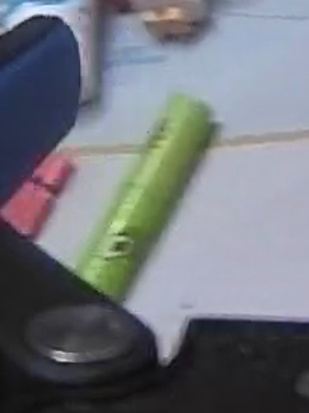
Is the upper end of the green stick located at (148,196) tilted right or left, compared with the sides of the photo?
right
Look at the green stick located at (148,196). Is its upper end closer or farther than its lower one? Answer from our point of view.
farther
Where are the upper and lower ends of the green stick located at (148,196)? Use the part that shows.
(201,101) and (96,291)
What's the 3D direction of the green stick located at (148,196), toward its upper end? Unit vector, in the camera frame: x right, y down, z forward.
[0.46, -0.85, 0.26]
